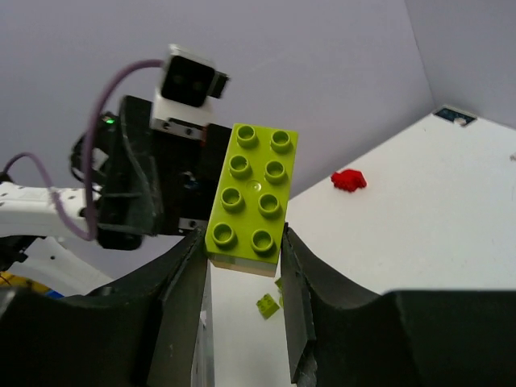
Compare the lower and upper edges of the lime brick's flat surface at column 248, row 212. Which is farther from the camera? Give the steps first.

Normal (right, down, forward): (0.07, -0.42, -0.91)
Result: the upper edge

